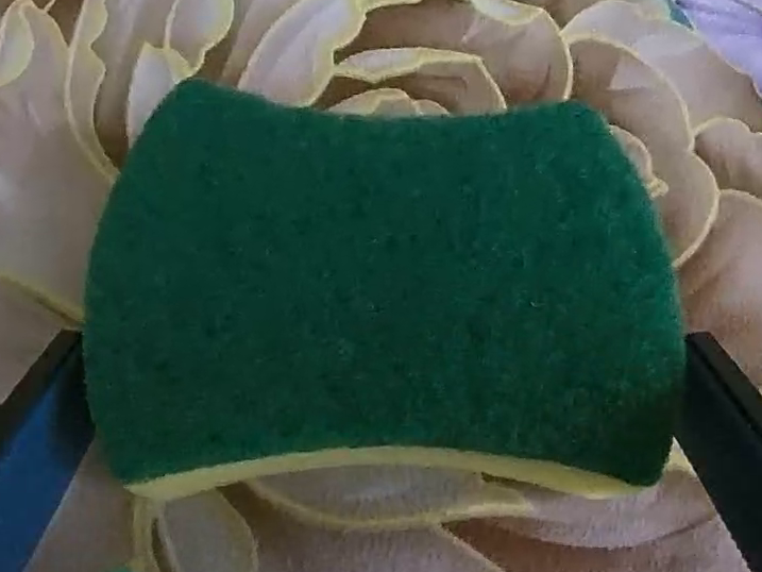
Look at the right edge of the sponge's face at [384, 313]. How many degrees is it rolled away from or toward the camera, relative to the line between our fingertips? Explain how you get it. Normal (right, down, forward): (0.05, -0.38, -0.92)
Line between the fingertips: (1.00, 0.00, 0.01)
Result: 2° away
